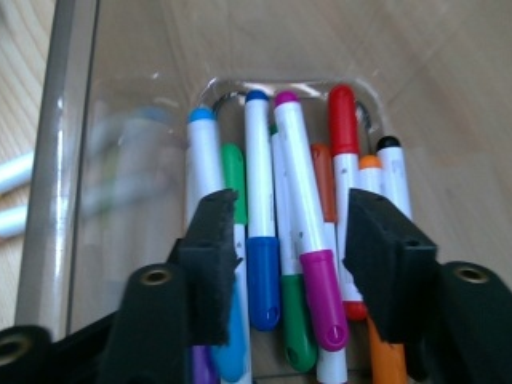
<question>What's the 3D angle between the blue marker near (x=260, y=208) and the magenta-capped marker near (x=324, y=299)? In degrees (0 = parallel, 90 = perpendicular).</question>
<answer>6°</answer>
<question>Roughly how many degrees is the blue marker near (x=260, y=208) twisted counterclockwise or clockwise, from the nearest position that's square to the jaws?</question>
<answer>Counterclockwise by 3°</answer>
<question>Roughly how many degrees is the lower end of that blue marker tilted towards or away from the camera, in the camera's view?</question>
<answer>Towards the camera by 12°</answer>
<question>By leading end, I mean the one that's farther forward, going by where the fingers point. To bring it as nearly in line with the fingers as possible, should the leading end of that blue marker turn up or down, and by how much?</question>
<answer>Turn it down by 59°</answer>
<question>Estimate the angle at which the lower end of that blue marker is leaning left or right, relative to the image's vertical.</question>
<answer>Right by 2°</answer>
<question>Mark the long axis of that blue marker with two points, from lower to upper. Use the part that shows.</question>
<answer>(x=266, y=330) and (x=255, y=90)</answer>
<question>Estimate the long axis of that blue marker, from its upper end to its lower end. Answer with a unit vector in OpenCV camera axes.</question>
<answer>x=0.04, y=0.97, z=-0.23</answer>
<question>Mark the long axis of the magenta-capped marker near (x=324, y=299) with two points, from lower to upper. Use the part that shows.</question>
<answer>(x=334, y=350) and (x=315, y=251)</answer>
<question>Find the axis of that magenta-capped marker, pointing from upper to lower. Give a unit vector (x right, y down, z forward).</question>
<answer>x=0.14, y=0.96, z=-0.26</answer>
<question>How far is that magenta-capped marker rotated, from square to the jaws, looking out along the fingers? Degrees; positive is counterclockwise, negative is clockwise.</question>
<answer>10</answer>
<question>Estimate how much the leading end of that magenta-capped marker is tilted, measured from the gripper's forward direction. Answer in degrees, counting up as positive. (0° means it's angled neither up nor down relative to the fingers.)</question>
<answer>57</answer>
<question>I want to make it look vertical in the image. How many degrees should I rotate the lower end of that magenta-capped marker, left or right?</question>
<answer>Turn it left by 10°</answer>
